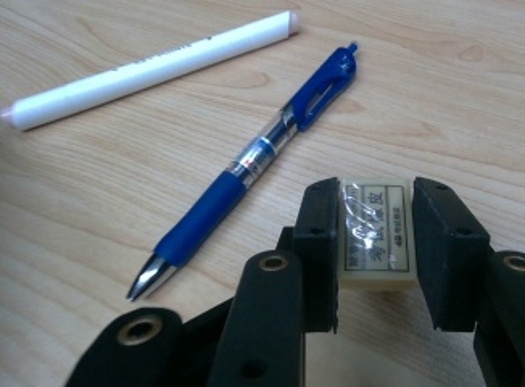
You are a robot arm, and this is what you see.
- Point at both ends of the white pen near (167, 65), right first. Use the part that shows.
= (298, 20) and (3, 121)
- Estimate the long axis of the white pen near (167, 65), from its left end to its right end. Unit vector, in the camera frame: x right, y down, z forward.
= x=0.91, y=-0.41, z=0.01
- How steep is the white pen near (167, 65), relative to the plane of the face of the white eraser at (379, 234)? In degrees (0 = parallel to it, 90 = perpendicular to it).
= 3 deg
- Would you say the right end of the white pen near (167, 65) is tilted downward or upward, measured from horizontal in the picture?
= upward
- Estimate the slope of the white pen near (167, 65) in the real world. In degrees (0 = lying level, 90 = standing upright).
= 0 deg
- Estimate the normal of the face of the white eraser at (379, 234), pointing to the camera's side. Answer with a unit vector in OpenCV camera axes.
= x=-0.18, y=-0.53, z=-0.83
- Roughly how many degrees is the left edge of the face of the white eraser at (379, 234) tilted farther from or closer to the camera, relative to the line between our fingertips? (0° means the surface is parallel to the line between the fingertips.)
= 0 deg
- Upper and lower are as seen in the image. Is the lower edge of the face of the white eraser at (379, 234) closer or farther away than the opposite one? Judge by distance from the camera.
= closer
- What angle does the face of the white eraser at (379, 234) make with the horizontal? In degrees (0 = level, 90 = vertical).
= 3 deg
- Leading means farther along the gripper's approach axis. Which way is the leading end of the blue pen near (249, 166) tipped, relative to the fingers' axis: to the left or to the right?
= to the right
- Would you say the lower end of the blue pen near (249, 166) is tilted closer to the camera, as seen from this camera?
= yes
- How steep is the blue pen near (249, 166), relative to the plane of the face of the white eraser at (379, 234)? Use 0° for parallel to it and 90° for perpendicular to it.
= 2 deg
